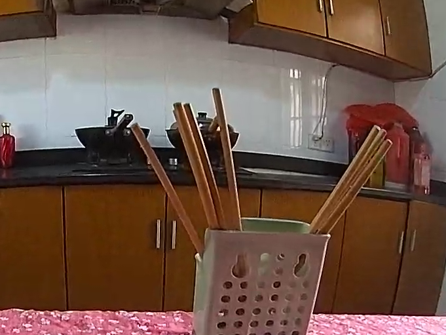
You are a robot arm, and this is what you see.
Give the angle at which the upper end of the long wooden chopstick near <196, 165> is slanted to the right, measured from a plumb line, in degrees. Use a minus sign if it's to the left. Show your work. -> Ends: upper <175, 102>; lower <214, 229>
Axis, lower to upper (right, down, forward): (-0.22, -0.89, -0.40)
Up: (0.06, -1.00, -0.01)
Result: -19
